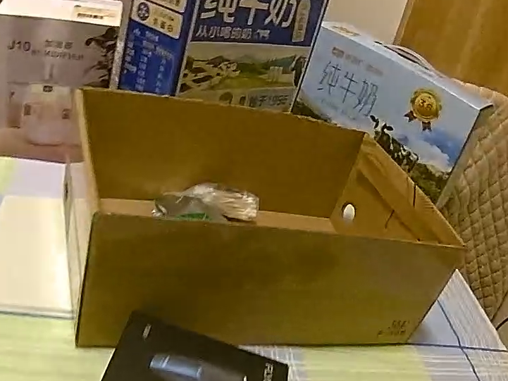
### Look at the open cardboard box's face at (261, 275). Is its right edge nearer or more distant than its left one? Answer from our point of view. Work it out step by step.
Normal (right, down, forward): (0.31, 0.56, -0.77)
Result: More distant

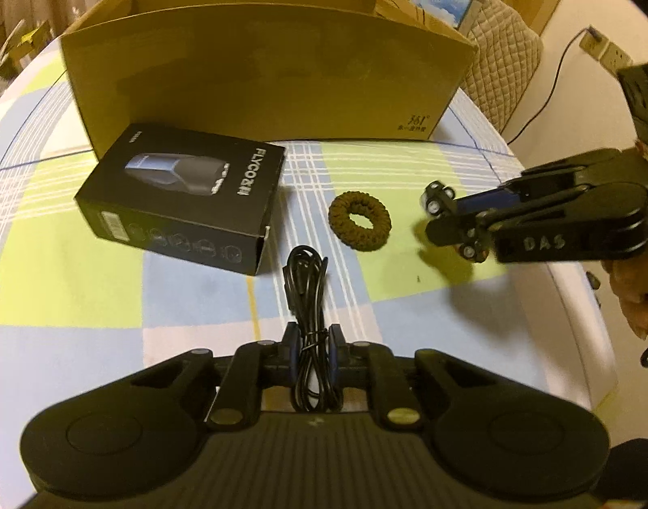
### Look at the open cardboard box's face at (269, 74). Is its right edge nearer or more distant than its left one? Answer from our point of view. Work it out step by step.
Normal (right, down, forward): (0.29, 0.87, -0.39)
Result: More distant

